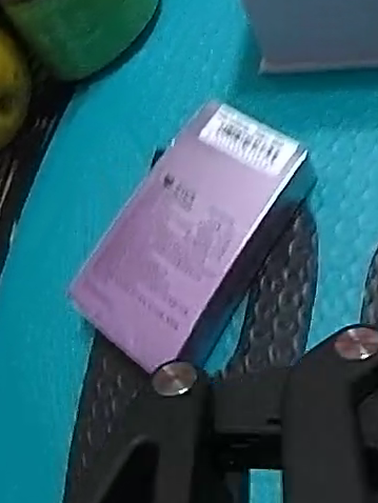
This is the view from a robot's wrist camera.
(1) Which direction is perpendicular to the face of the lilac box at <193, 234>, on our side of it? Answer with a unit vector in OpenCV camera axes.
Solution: [-0.42, -0.41, -0.81]
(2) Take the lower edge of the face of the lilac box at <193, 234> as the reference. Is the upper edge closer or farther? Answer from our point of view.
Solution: Farther
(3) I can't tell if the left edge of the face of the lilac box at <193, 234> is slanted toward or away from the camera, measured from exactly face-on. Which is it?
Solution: Away
